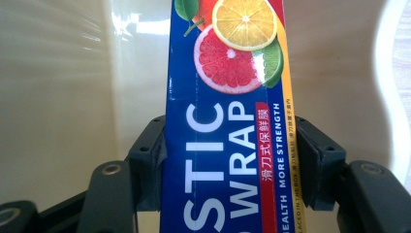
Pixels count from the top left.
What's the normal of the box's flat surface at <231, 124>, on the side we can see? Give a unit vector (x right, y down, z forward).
[0.00, -0.18, -0.98]

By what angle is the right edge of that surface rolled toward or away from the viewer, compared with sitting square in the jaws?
0°.

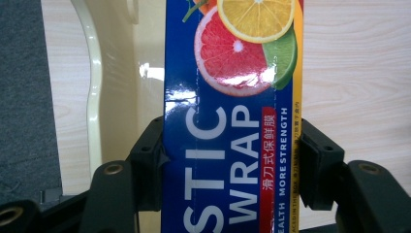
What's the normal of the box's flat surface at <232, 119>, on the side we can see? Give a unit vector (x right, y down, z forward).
[0.01, -0.02, -1.00]

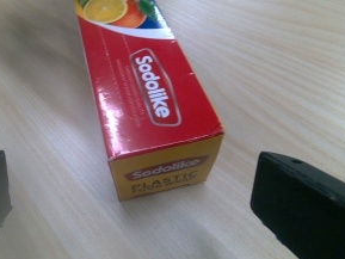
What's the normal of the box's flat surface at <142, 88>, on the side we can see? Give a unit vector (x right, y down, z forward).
[0.07, -0.55, -0.83]

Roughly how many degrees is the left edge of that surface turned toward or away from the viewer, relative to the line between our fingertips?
Away by 9°.

